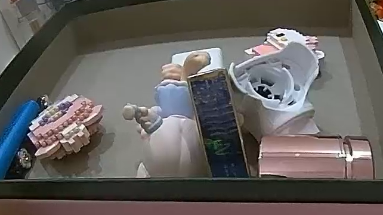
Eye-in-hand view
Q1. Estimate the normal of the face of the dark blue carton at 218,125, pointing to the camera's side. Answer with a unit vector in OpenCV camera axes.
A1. x=-0.15, y=-0.10, z=-0.98

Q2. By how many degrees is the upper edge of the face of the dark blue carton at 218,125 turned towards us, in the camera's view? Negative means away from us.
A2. -3

